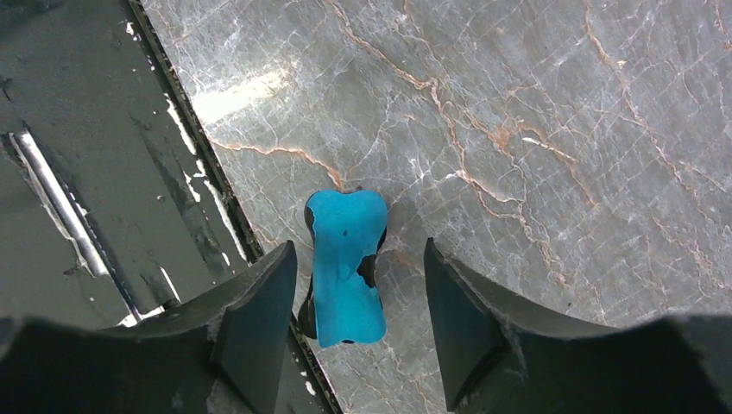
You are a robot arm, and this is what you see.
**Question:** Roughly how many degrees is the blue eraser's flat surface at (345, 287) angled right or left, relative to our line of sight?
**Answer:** 3° right

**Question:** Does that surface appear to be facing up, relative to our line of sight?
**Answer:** no

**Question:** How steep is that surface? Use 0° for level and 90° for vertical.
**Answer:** 3°

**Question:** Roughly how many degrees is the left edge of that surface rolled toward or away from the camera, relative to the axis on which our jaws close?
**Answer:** 6° toward the camera

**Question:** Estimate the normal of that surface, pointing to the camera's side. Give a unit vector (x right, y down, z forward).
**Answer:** x=0.11, y=0.08, z=-0.99

